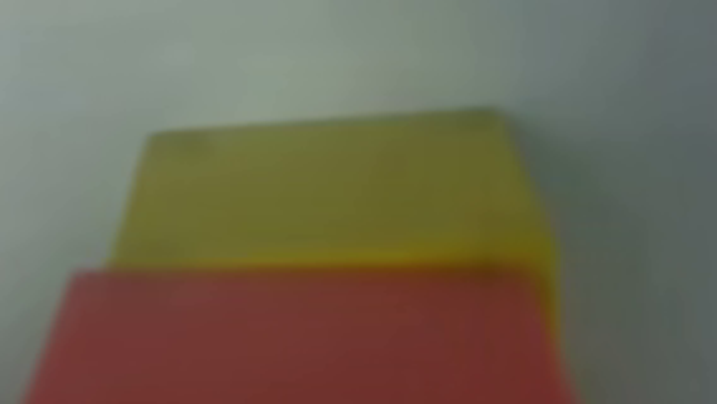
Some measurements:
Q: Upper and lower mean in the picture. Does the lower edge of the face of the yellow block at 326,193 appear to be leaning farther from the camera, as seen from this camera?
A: No.
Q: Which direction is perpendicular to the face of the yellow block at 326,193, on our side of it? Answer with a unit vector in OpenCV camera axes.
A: x=-0.05, y=-0.90, z=-0.43
